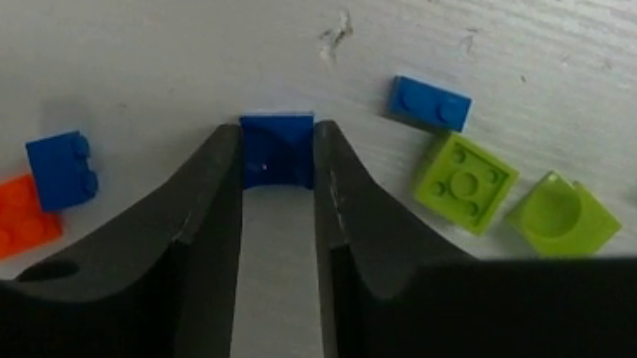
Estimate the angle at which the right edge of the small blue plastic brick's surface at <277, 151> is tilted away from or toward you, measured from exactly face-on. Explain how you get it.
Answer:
Normal (right, down, forward): (-0.01, 0.20, -0.98)
Result: toward me by 4°
